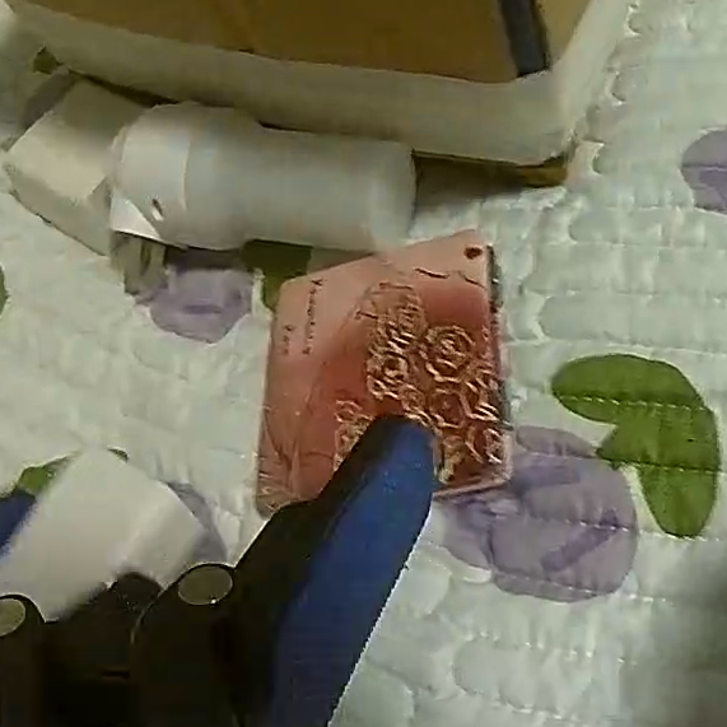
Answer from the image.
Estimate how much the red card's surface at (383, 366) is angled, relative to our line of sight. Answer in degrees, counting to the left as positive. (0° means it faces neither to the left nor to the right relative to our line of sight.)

30

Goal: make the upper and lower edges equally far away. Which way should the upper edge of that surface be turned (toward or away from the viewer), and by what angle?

Turn it toward the viewer by 30°.

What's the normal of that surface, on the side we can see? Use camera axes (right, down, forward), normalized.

(-0.46, -0.45, -0.76)

